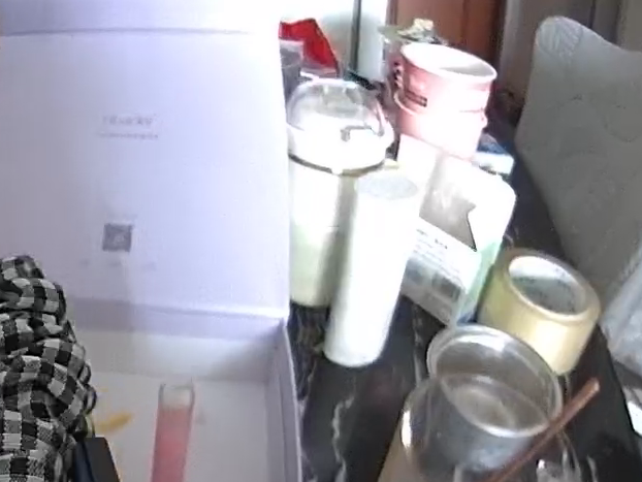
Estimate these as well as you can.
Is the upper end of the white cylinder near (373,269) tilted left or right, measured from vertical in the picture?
right
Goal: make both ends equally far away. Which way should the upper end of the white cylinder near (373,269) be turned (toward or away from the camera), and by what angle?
turn it 32° away from the camera
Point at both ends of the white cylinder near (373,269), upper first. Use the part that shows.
(390,169) and (349,367)
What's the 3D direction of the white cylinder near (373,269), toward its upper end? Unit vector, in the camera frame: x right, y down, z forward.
[0.14, -0.86, -0.50]
